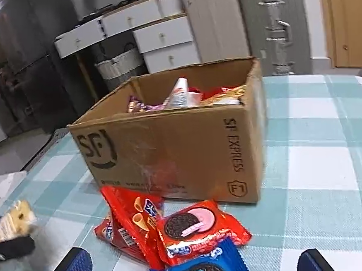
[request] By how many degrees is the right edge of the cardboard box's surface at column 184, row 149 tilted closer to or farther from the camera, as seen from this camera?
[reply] 24° closer
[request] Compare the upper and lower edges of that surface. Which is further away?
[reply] lower
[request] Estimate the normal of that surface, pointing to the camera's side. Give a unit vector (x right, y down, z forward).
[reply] x=-0.35, y=0.47, z=-0.81
